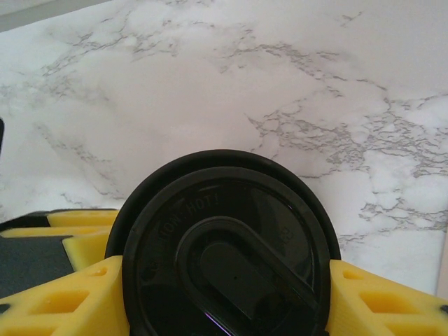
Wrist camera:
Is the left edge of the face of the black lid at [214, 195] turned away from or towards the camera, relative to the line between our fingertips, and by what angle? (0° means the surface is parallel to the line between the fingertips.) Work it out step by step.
Normal (right, down, forward): [0.04, -0.22, -0.98]
Line between the fingertips: [1.00, 0.00, -0.01]
Result: Towards the camera by 3 degrees
